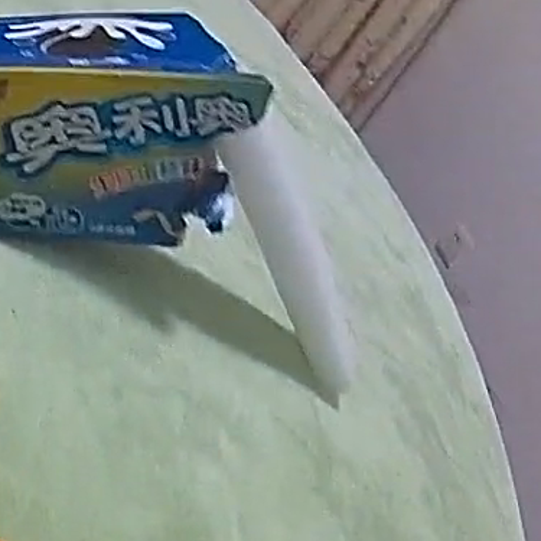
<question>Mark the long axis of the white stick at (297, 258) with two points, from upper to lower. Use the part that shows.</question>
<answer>(240, 122) and (345, 399)</answer>
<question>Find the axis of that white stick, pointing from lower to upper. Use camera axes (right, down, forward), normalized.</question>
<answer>(-0.30, -0.75, -0.59)</answer>
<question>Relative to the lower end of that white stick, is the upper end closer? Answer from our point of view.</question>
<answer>Yes</answer>
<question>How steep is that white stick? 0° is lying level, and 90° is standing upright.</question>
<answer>31 degrees</answer>
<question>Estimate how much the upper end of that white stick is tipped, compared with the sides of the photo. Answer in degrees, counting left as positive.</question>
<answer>21</answer>
